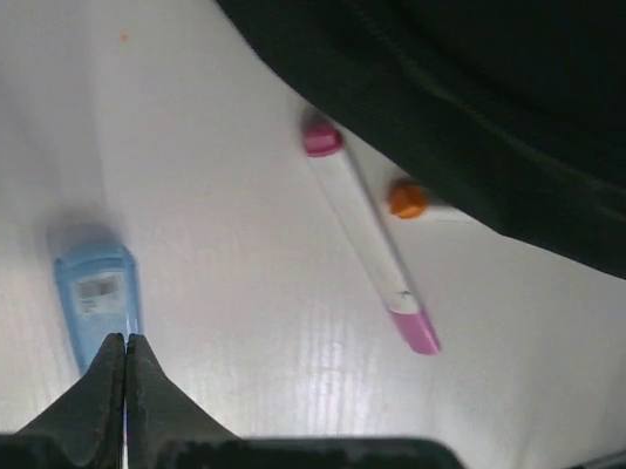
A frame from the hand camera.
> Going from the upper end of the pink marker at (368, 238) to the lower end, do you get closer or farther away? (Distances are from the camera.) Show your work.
Ends: lower (428, 355); upper (310, 128)
Axis, upper to lower (right, down, forward): [0.40, 0.70, 0.59]
Result: Farther away.
